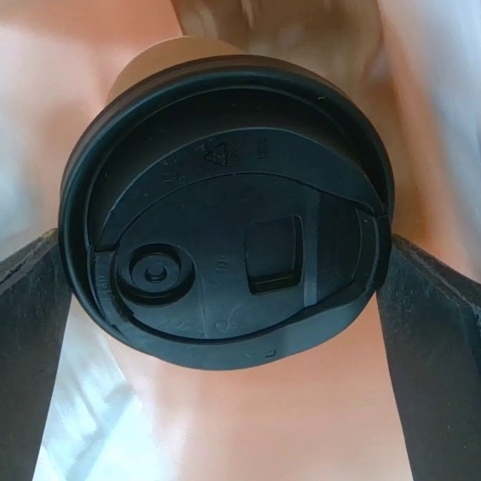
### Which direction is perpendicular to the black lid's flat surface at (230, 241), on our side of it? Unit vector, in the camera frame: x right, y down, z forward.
(0.14, 0.51, -0.85)

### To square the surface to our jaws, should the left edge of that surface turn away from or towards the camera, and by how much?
turn it 7 degrees away from the camera

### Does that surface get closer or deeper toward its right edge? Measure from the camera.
deeper

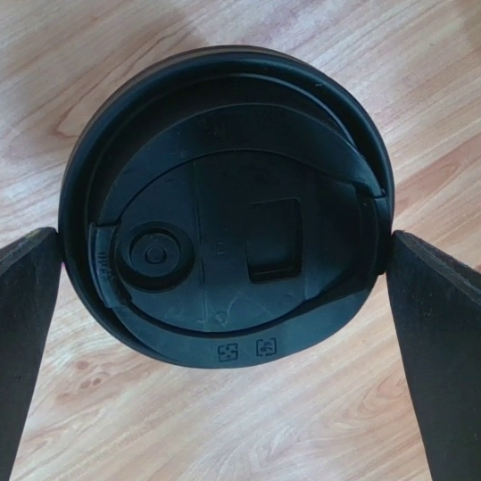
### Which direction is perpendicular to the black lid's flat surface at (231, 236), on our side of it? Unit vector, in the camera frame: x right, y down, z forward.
(0.13, 0.42, -0.90)

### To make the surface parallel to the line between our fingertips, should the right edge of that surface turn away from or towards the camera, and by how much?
turn it 7 degrees towards the camera

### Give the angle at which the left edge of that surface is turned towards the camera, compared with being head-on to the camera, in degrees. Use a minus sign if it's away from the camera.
7

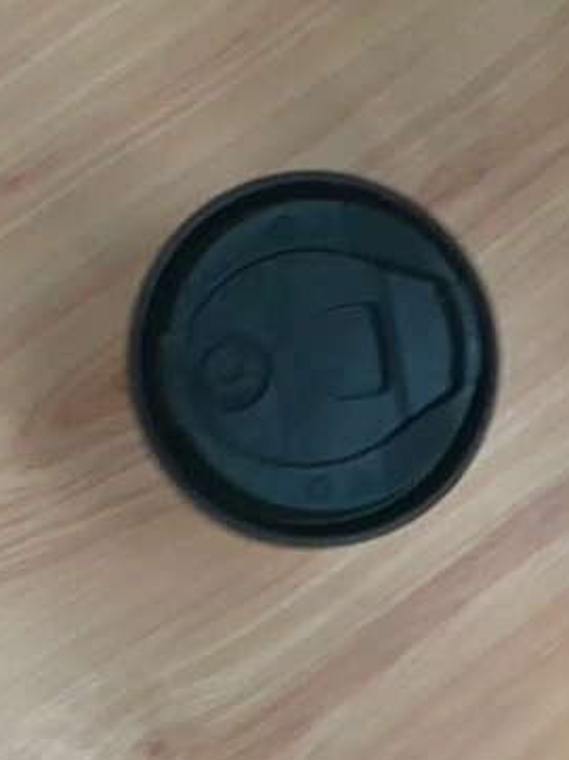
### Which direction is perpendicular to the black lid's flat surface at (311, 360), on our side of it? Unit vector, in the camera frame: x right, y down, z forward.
(0.07, -0.08, -0.99)

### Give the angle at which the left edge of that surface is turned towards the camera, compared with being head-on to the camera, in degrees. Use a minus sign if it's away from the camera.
5

